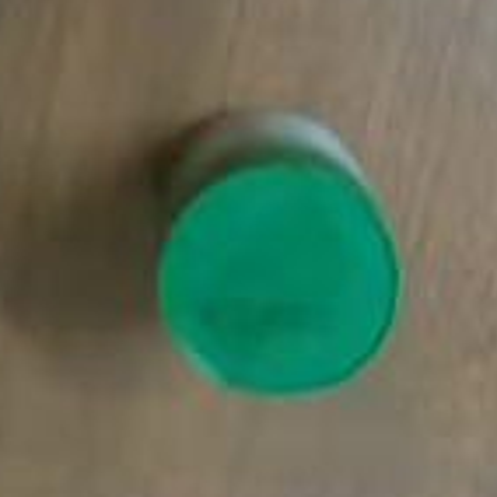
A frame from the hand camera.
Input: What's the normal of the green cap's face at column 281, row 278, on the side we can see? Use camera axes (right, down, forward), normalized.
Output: x=0.02, y=0.29, z=-0.96
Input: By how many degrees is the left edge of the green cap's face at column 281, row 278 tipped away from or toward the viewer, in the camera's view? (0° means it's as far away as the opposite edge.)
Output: Toward by 3 degrees
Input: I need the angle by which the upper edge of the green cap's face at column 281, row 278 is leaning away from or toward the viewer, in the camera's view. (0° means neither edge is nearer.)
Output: Toward by 18 degrees
